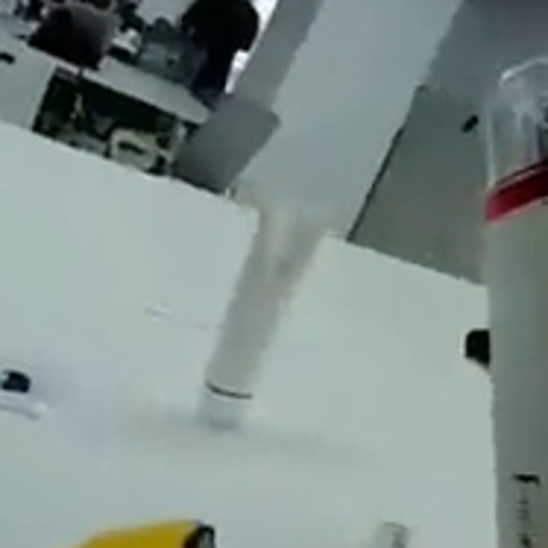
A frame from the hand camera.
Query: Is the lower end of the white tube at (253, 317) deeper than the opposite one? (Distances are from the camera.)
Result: yes
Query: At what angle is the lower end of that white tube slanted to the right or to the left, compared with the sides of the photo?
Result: 21° left
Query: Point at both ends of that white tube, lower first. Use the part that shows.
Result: (215, 423) and (295, 212)
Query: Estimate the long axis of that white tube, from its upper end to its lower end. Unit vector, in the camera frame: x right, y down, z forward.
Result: x=-0.36, y=0.89, z=0.28
